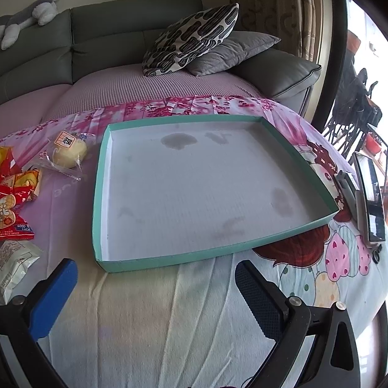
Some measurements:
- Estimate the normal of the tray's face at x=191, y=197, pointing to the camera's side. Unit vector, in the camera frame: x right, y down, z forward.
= (0.10, -0.65, -0.75)
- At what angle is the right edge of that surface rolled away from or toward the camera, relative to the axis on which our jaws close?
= Toward the camera by 4°.
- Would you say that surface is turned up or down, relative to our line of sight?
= Up.
